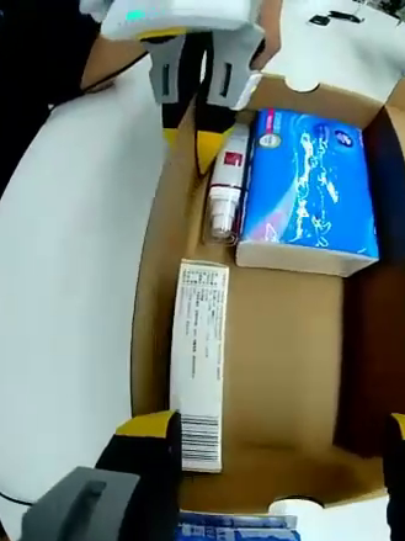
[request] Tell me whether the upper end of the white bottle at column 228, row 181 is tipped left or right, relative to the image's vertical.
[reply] right
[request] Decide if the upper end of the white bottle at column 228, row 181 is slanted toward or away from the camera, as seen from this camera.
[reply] away from the camera
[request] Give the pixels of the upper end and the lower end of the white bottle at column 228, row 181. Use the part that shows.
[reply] column 240, row 124 and column 217, row 241
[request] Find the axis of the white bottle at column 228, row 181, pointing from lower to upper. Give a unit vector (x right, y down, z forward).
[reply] x=0.13, y=-0.97, z=0.20
